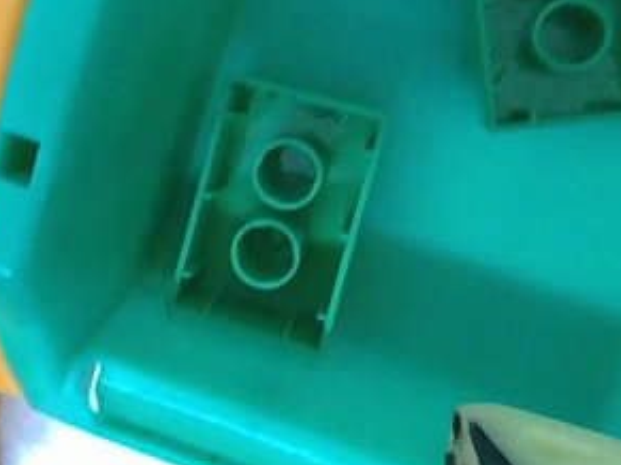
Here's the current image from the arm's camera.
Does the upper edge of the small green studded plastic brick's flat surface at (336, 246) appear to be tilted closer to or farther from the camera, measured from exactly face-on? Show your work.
Normal (right, down, forward): (-0.14, 0.22, -0.96)
Result: Closer
